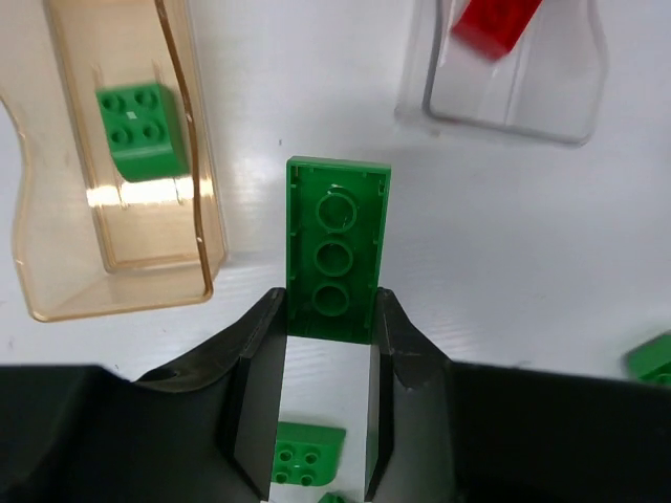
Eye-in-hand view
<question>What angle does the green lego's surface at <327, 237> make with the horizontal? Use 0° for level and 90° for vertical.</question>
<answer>13 degrees.</answer>
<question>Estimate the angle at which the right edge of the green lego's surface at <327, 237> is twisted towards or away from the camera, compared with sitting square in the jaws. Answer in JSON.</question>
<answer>{"direction": "towards", "degrees": 6}</answer>
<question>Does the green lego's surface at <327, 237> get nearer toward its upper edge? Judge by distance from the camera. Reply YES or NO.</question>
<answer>YES</answer>
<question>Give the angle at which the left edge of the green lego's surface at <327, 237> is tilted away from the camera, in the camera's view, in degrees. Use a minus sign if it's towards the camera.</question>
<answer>7</answer>
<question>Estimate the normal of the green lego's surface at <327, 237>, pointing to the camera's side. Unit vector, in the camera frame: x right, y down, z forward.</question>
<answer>(-0.10, 0.31, -0.95)</answer>
